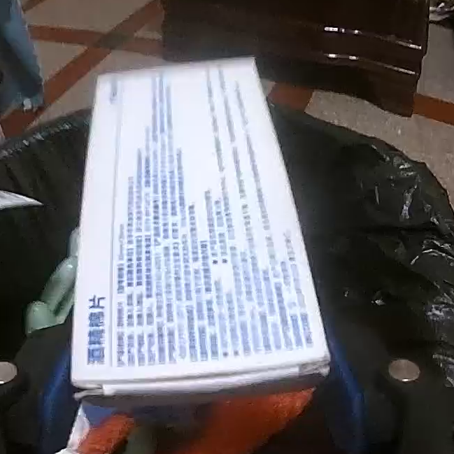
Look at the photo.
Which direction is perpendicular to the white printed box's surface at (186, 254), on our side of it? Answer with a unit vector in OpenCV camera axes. (0.00, -0.53, -0.85)
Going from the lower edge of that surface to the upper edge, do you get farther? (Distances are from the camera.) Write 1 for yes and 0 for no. 1
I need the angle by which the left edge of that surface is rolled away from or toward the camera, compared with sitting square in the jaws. 3 degrees away
